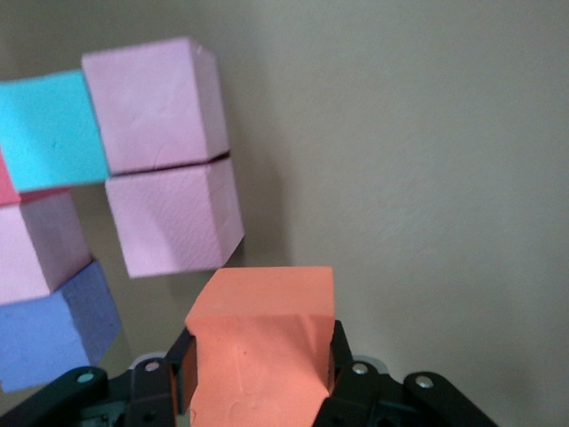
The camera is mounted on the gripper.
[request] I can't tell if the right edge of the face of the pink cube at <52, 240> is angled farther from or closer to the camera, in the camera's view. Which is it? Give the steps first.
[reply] Normal (right, down, forward): x=0.98, y=-0.20, z=0.06
Result: Farther from the camera
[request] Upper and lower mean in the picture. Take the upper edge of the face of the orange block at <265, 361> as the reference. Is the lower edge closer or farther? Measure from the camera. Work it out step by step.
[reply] Normal (right, down, forward): x=-0.04, y=0.15, z=-0.99
Result: Farther
